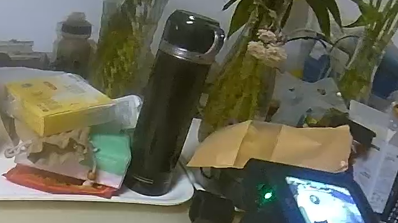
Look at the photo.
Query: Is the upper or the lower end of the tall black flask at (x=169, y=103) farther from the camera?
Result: the lower end
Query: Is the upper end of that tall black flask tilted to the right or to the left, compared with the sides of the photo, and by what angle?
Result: to the right by 16°
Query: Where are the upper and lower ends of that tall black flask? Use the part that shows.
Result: (x=195, y=14) and (x=143, y=194)
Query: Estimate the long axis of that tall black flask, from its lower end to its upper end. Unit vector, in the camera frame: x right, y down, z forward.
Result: [0.30, -0.90, -0.33]
